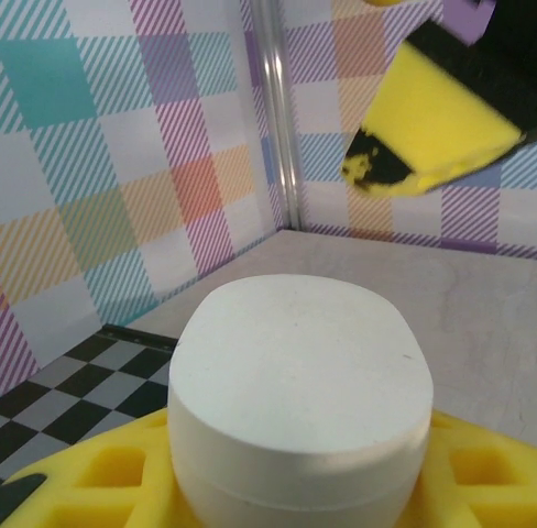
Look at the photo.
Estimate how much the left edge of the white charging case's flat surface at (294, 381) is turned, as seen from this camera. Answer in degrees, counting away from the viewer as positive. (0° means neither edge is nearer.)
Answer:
-5
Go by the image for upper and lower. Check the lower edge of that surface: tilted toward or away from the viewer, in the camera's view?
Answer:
toward
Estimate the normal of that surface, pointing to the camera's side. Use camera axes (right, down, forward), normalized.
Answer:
x=0.03, y=-0.91, z=-0.41
